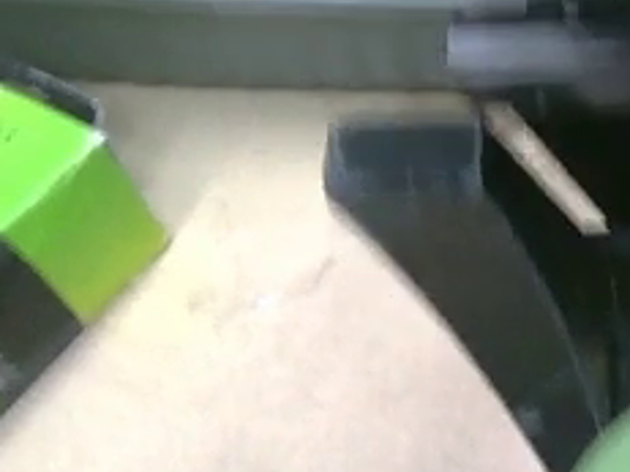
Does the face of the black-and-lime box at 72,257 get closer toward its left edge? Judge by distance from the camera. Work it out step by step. Normal (right, down, forward): x=0.80, y=0.32, z=-0.51
Result: Yes
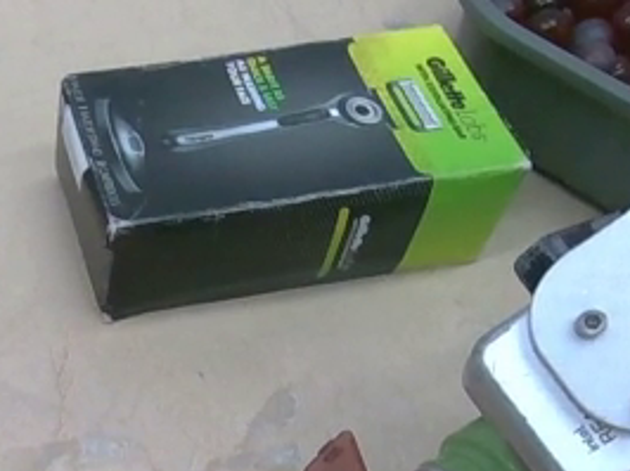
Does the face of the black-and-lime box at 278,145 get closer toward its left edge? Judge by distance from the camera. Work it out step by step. Normal (right, down, forward): x=0.22, y=-0.72, z=-0.66
Result: Yes
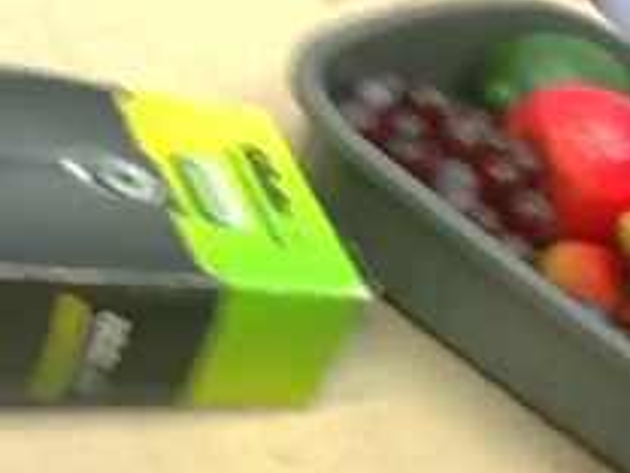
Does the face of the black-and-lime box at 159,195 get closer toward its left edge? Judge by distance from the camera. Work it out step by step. Normal (right, down, forward): x=0.35, y=-0.76, z=-0.55
Result: Yes
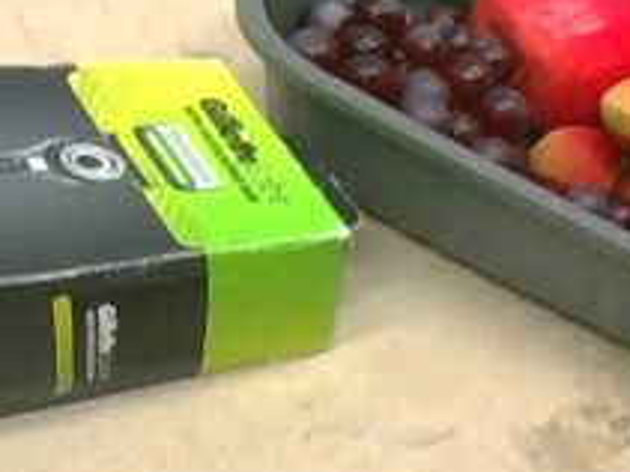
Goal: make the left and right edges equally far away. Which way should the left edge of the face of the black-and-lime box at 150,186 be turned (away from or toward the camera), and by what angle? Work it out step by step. Normal (right, down, forward): x=0.15, y=-0.76, z=-0.63
Result: Turn it 8° away from the camera
